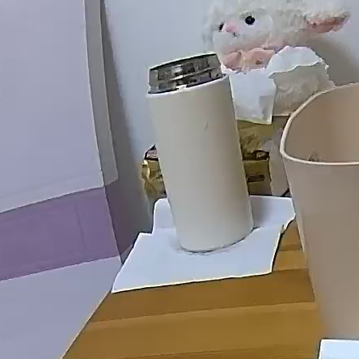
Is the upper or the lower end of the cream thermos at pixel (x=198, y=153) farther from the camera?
the lower end
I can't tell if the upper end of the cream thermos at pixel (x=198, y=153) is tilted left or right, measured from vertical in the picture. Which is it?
left
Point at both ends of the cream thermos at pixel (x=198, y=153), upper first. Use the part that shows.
(x=182, y=58) and (x=218, y=250)
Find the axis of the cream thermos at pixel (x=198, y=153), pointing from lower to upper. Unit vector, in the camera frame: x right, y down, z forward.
[-0.23, -0.93, -0.28]
